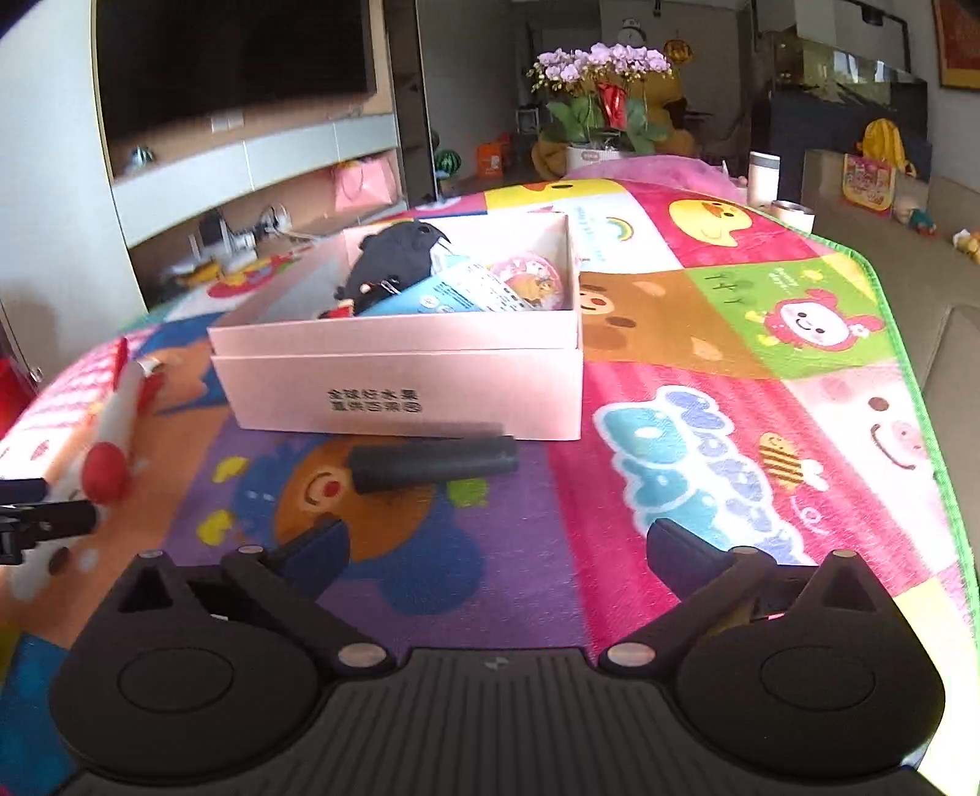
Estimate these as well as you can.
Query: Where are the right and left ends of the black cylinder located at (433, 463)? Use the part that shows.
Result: (517, 451) and (348, 474)
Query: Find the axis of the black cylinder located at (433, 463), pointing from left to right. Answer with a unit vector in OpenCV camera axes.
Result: [0.99, -0.13, 0.08]
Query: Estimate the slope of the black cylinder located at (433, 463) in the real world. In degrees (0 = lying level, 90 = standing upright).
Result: 1 deg
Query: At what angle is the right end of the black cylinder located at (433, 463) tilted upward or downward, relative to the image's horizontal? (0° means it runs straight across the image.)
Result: upward by 8 deg
